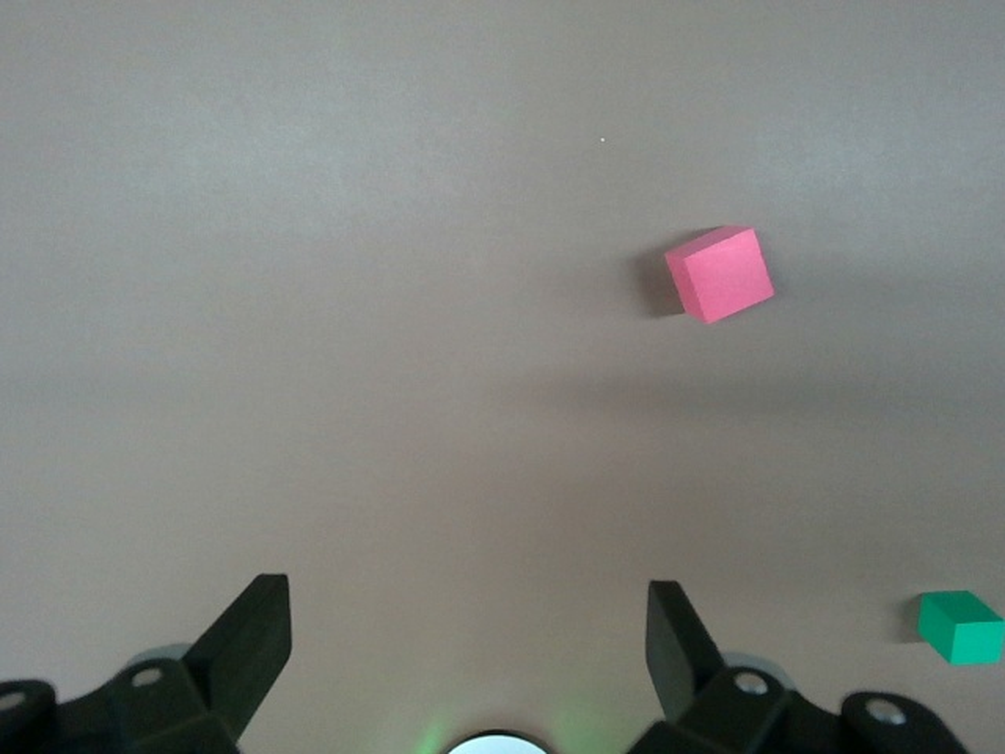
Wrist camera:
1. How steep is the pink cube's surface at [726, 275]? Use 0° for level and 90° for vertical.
1°.
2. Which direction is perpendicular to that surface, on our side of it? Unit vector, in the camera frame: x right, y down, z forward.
(-0.01, 0.25, -0.97)
